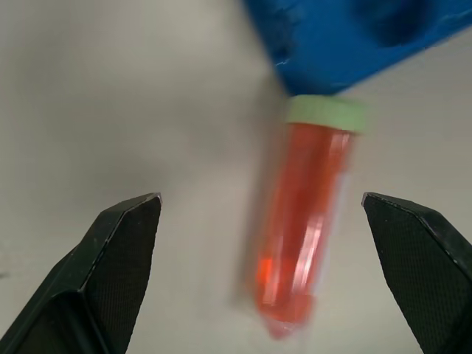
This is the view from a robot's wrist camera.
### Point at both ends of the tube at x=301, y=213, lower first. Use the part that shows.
x=269, y=334 and x=332, y=96

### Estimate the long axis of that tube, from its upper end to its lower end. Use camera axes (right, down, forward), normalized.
x=-0.23, y=0.97, z=0.10

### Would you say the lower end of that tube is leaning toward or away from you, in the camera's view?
away from me

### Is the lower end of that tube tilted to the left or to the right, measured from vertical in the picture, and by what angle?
15 deg to the left

